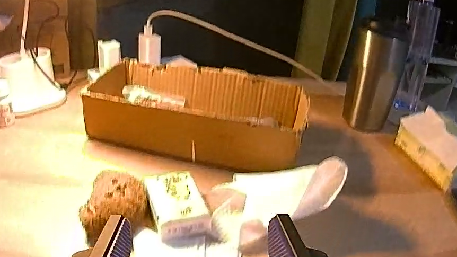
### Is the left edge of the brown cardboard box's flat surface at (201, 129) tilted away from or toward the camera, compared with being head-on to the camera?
away

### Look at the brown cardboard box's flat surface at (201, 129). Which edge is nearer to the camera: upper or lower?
upper

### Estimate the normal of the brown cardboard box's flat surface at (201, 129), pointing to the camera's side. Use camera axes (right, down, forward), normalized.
(-0.22, 0.59, -0.78)

